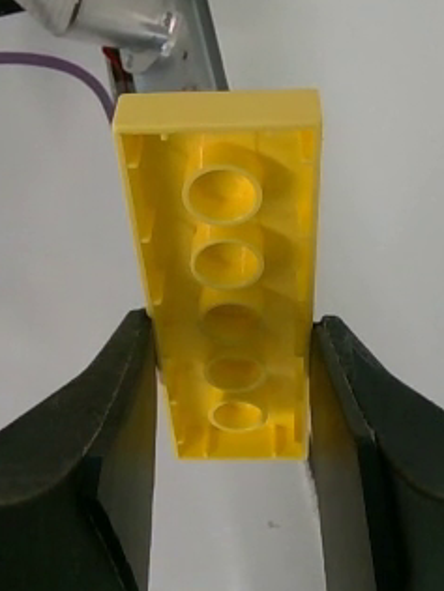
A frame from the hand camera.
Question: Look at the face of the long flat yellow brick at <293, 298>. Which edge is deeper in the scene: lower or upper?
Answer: Lower

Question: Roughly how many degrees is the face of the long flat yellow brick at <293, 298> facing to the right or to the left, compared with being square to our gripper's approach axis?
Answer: 3° left

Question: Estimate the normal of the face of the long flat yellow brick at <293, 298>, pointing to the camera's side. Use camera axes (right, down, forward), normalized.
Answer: [-0.07, 0.69, -0.72]

